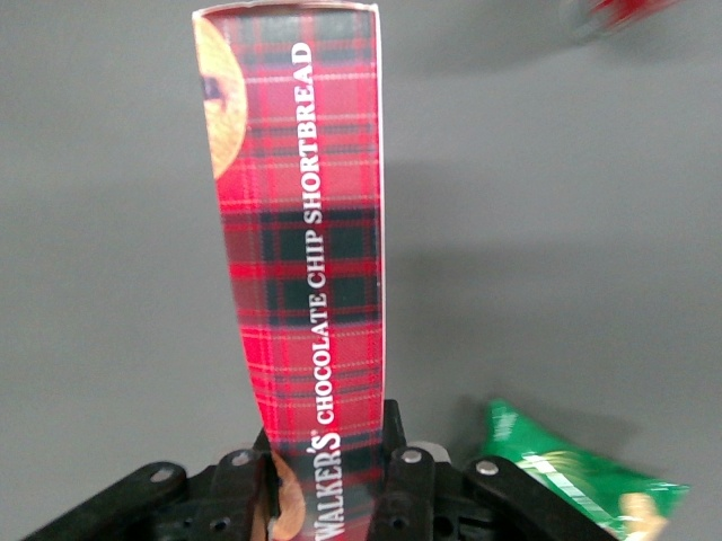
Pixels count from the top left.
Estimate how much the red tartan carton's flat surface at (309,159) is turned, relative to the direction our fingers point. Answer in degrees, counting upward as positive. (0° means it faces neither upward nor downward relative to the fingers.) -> -12
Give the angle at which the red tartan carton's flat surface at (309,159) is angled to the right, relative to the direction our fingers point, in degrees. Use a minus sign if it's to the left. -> 4
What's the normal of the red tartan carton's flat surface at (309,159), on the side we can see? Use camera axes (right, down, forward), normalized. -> [0.08, 0.36, -0.93]
